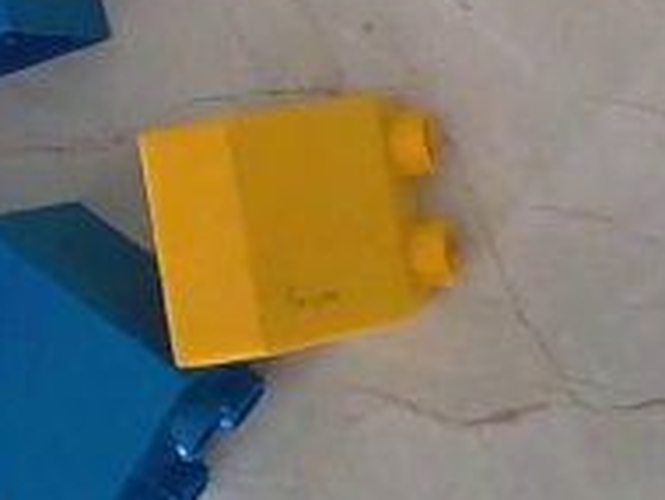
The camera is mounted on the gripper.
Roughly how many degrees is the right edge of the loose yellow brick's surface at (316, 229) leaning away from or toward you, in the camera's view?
Away by 27°.
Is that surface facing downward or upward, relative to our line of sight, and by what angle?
Up by 4°.
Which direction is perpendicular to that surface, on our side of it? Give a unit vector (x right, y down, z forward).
[0.46, -0.05, -0.89]
